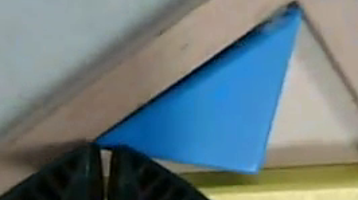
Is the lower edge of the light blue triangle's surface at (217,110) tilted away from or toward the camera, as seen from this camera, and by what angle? Away from the camera by 20 degrees.
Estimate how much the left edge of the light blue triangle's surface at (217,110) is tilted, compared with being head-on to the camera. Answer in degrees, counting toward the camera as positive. 8
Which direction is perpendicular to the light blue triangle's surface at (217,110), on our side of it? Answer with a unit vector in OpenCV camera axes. (0.07, 0.32, -0.94)
